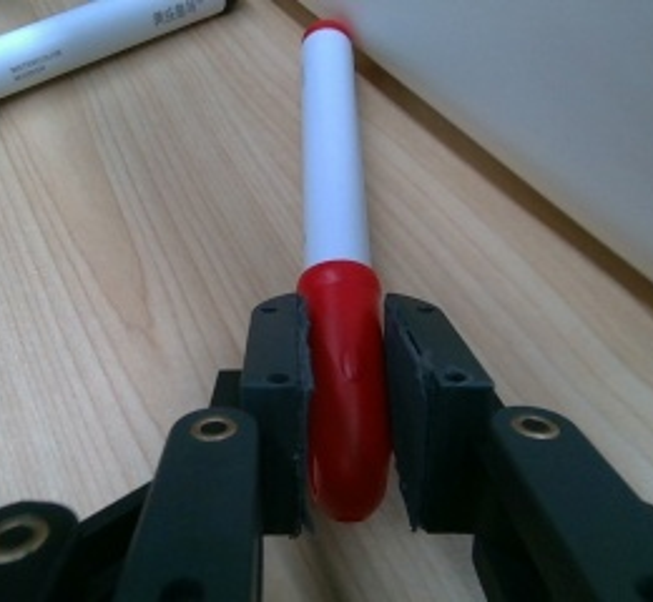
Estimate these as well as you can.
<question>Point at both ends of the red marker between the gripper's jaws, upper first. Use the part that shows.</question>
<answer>(321, 21) and (359, 520)</answer>
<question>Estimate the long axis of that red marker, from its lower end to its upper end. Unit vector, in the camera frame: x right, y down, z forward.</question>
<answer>(-0.05, -0.87, 0.50)</answer>
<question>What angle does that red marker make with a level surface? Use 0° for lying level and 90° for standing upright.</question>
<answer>1 deg.</answer>
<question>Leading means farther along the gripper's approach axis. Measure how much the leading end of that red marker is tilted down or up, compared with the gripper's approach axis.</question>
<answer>42 deg up.</answer>
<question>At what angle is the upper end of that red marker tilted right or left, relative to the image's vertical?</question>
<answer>4 deg left.</answer>
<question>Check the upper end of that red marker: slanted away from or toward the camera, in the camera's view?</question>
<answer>Away from the camera.</answer>
